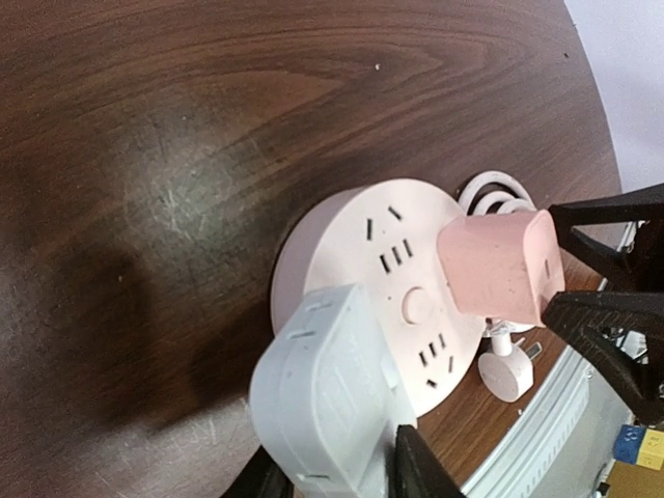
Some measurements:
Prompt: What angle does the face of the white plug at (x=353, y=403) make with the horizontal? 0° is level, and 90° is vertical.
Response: 36°.

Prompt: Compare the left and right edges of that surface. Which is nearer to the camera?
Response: The left edge.

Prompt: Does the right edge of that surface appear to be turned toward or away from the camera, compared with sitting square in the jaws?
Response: Away from the camera.

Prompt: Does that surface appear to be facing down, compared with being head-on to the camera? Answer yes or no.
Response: No.

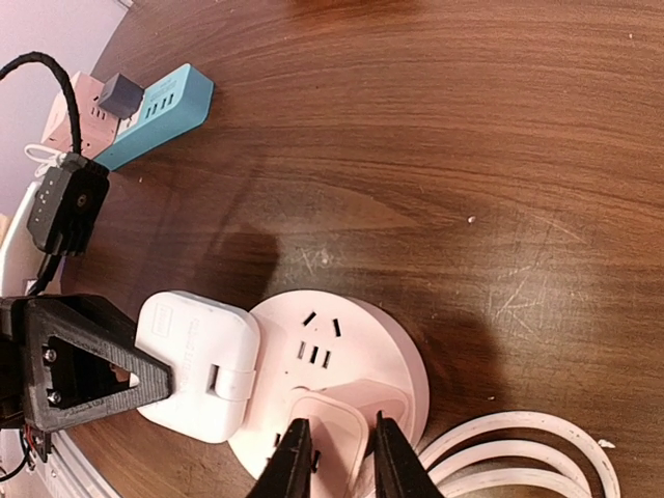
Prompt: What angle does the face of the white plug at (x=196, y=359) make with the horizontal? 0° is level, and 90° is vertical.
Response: 27°.

